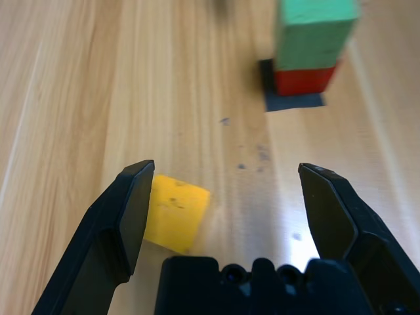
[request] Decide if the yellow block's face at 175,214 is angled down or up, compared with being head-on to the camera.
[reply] up
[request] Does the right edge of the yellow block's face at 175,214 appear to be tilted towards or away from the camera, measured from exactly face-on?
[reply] towards the camera
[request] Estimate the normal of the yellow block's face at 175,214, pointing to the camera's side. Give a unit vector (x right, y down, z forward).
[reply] (-0.11, -0.38, -0.92)
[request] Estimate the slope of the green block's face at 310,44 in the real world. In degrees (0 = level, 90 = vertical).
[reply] 86°
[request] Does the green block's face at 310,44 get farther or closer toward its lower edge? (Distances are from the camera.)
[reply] farther
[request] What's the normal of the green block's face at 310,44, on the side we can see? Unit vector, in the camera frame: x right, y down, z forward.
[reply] (0.00, 0.94, -0.33)
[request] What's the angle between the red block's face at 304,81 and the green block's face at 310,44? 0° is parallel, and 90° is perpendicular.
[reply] 1°
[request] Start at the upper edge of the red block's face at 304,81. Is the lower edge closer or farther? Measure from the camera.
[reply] farther
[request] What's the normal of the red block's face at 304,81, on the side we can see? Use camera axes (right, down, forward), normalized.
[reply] (0.01, 0.95, -0.32)
